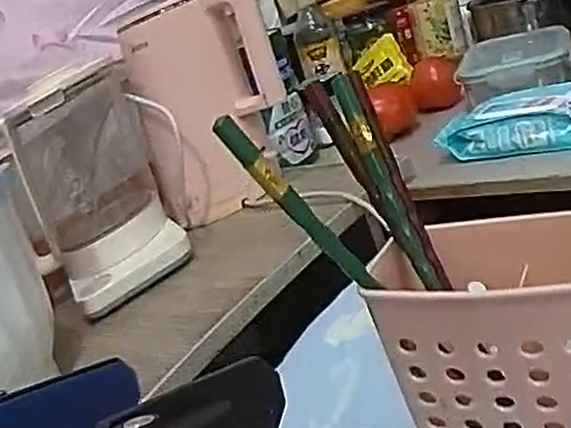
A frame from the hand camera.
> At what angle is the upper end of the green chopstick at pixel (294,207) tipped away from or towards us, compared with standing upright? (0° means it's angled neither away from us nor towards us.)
5° towards
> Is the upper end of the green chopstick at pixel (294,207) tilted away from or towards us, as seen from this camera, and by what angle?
22° towards
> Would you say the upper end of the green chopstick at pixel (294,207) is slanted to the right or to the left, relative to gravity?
left
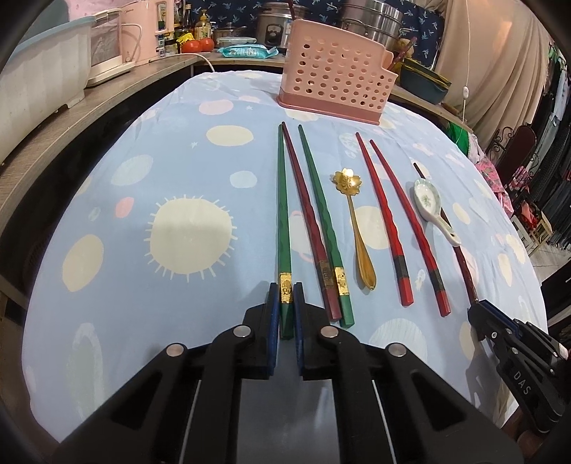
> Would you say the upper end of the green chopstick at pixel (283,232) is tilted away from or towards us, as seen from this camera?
away
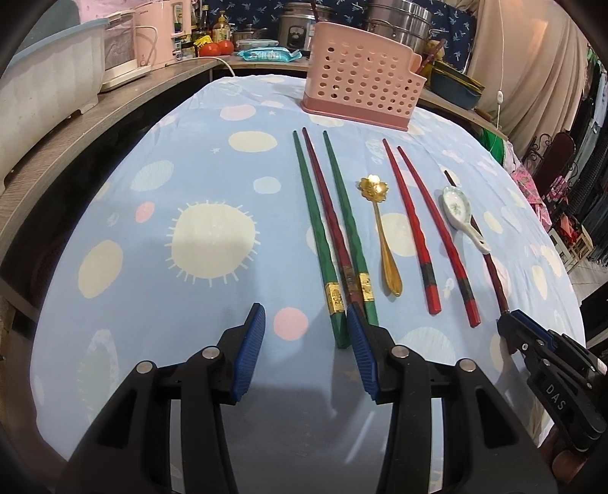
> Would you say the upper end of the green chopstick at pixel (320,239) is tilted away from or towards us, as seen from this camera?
away
